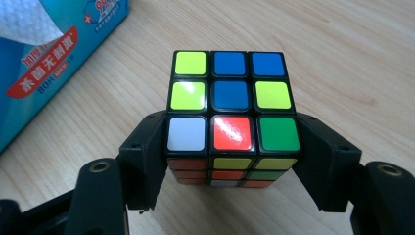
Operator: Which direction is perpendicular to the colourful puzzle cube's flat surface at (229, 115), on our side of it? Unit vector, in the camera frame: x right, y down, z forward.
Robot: x=0.00, y=-0.42, z=-0.91
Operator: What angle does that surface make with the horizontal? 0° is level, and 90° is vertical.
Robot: 4 degrees
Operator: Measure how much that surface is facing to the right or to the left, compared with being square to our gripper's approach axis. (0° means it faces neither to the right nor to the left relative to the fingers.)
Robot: 1 degree to the left
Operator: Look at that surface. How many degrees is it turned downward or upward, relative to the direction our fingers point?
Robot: 43 degrees upward
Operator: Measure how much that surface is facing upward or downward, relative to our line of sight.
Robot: 25 degrees upward
